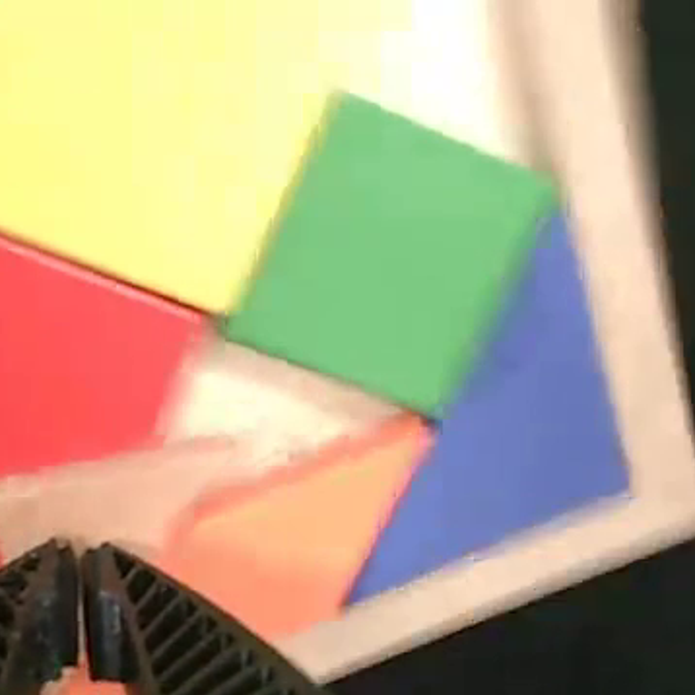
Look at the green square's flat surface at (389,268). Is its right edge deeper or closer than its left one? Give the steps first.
Normal (right, down, forward): x=0.26, y=0.17, z=-0.95
Result: deeper
